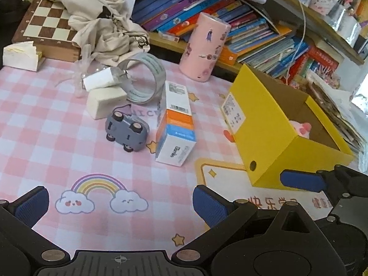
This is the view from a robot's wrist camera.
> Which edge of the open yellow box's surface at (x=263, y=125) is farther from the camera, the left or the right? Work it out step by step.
Normal (right, down, forward): [-0.90, -0.19, -0.39]
Result: left
